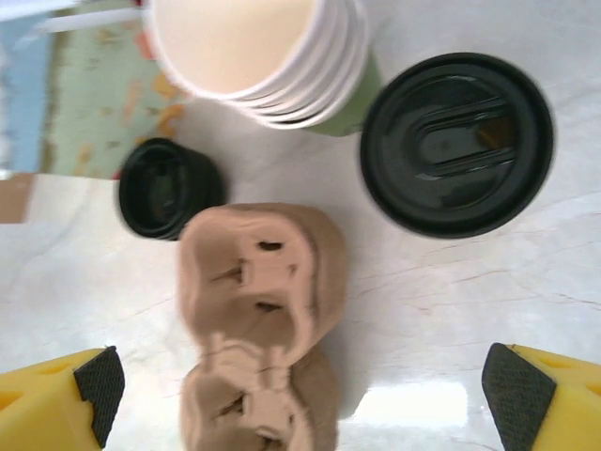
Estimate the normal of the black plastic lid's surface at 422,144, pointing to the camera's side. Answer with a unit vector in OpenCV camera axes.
(-0.43, 0.04, -0.90)
